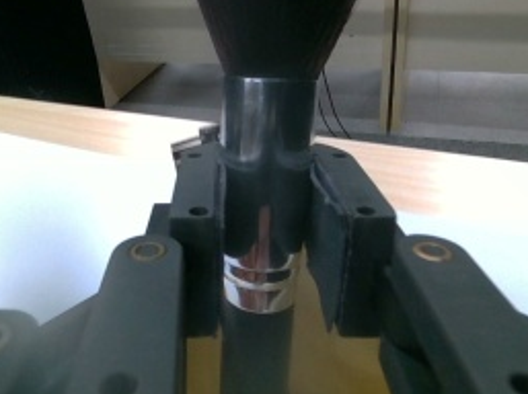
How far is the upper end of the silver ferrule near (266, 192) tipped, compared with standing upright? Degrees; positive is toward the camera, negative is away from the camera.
-15
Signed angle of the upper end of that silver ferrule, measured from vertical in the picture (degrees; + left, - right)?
-1
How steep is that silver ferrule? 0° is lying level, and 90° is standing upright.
73 degrees
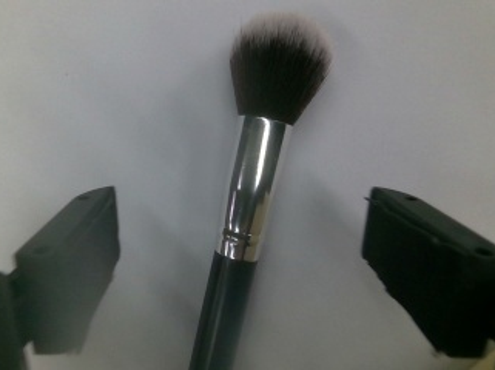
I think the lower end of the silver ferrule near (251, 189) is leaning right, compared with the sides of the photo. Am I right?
no
